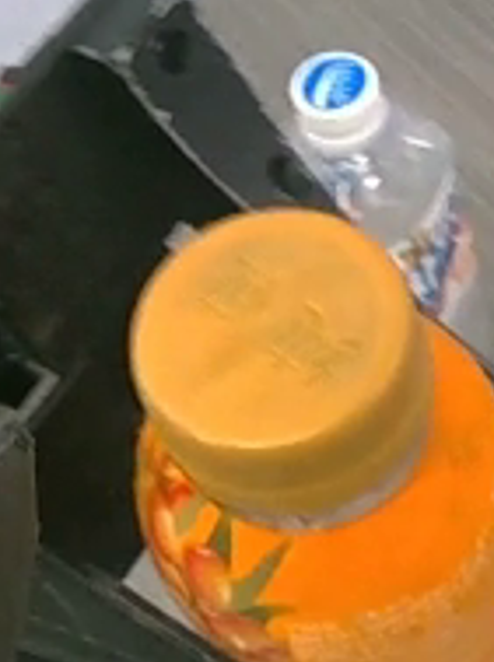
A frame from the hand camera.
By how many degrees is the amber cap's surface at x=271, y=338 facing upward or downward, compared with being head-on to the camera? upward by 30°
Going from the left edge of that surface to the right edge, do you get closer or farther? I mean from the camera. closer
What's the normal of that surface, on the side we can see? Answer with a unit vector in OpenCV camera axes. [-0.21, -0.50, -0.84]
